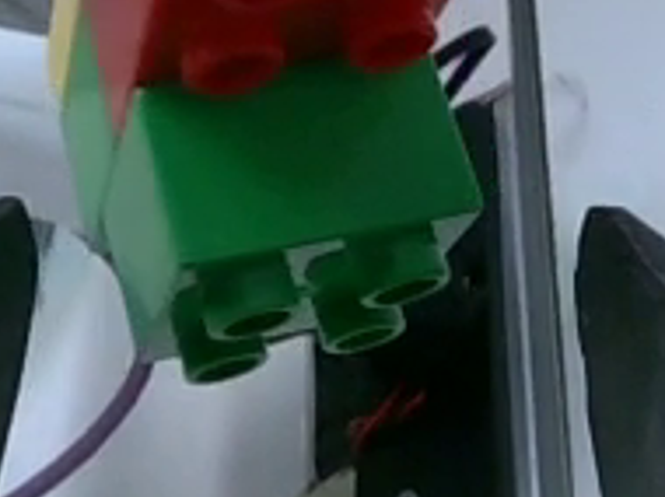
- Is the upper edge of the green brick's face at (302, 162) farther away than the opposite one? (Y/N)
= Y
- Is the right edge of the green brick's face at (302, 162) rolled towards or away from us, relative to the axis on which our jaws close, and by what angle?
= 12 deg away.
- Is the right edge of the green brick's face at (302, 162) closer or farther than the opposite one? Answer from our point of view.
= Farther.
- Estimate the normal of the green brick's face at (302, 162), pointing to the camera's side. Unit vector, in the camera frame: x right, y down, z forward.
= x=0.19, y=-0.31, z=-0.93
